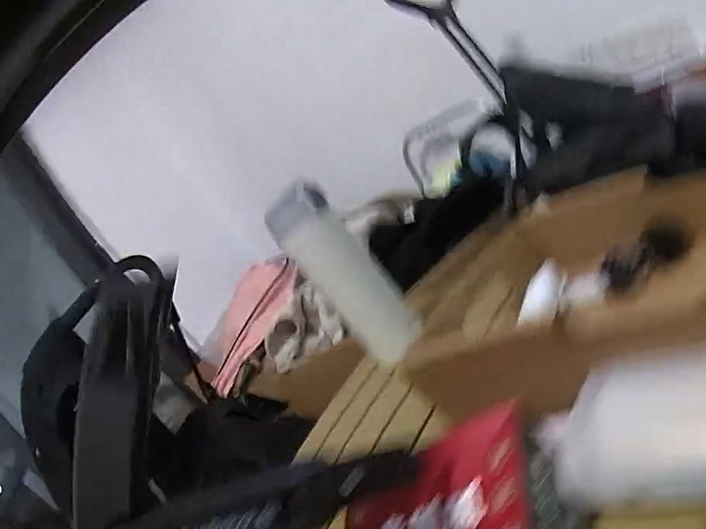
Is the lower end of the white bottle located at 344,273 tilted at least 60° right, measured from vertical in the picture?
no
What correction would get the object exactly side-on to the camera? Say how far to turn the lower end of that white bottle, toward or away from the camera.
turn it 7° toward the camera
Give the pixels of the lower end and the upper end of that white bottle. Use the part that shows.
408,354 and 282,194
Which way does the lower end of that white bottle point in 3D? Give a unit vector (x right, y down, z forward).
x=0.61, y=0.78, z=0.11
